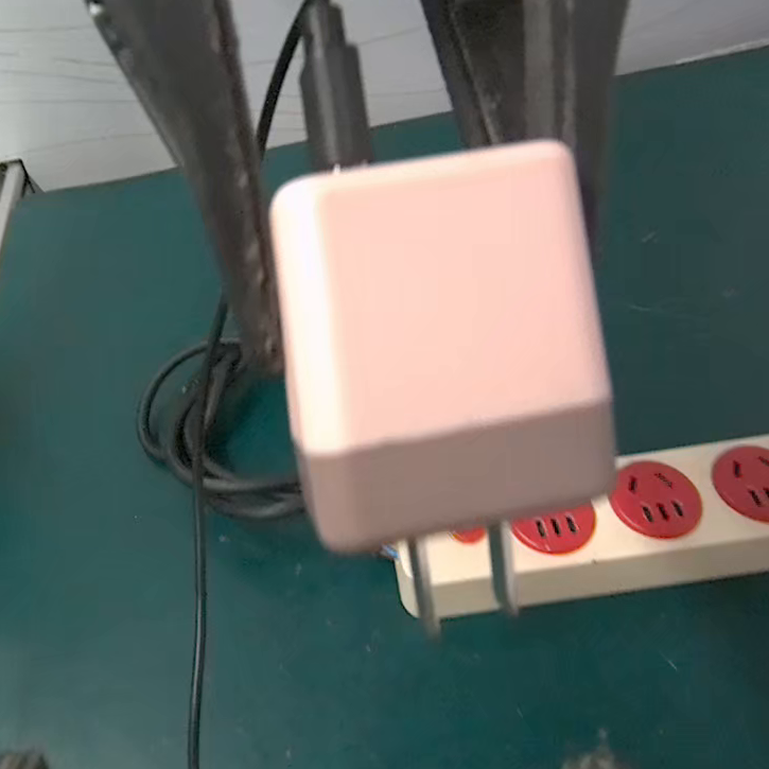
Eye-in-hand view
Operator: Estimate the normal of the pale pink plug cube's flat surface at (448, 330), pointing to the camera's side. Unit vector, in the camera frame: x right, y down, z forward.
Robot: [0.18, -0.03, -0.98]
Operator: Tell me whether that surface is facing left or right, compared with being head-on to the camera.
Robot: right
